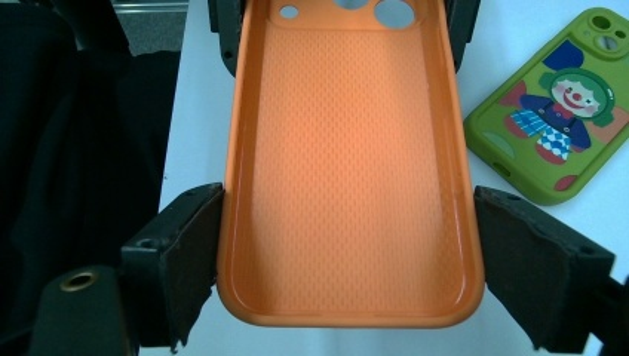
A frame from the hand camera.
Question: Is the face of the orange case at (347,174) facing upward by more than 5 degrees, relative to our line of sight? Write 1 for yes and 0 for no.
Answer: 1

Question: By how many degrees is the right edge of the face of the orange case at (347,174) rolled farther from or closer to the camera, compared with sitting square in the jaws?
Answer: 0 degrees

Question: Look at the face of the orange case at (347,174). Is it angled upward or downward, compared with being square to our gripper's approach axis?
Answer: Upward

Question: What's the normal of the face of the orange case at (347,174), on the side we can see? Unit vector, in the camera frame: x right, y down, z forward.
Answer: x=0.01, y=-0.34, z=-0.94

